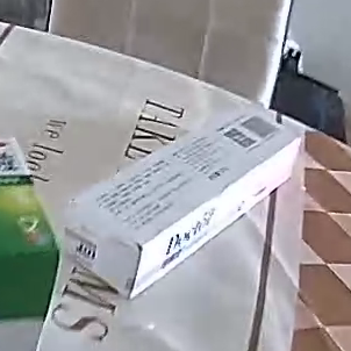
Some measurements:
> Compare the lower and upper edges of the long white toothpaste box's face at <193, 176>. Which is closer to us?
lower
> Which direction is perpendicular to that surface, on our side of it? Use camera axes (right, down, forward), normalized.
(0.25, -0.81, -0.53)
